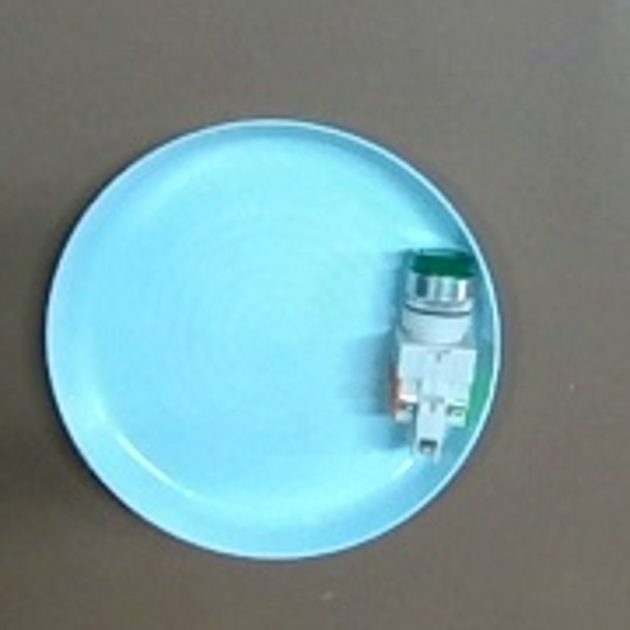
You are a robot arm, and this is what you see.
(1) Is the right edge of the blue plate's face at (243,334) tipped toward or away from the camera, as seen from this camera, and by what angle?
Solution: Toward by 4 degrees
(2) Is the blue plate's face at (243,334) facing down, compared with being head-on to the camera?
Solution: Yes
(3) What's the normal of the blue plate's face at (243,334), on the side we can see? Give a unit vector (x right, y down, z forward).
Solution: (-0.01, 0.23, -0.97)
